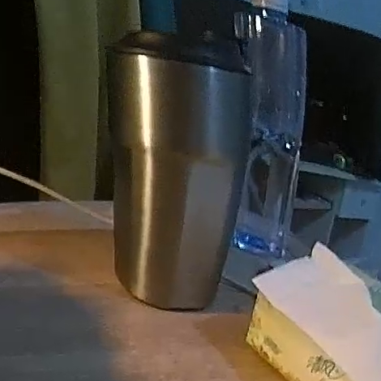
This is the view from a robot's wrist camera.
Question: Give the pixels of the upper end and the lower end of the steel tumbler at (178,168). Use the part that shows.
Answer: (171,27) and (168,310)

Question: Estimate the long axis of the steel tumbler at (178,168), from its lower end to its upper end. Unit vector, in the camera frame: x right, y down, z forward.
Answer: [0.10, -0.95, -0.30]

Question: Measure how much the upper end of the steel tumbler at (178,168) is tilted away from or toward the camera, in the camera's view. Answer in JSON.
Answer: {"direction": "toward", "degrees": 16}

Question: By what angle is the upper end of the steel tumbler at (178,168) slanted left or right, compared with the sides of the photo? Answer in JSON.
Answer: {"direction": "right", "degrees": 1}

